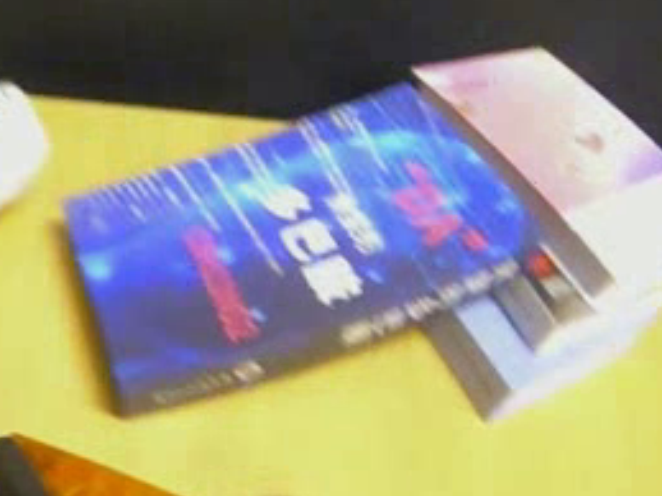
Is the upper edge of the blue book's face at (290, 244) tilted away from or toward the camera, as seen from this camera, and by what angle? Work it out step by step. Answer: Normal (right, down, forward): [0.02, -0.64, -0.77]
Result: 40° away.
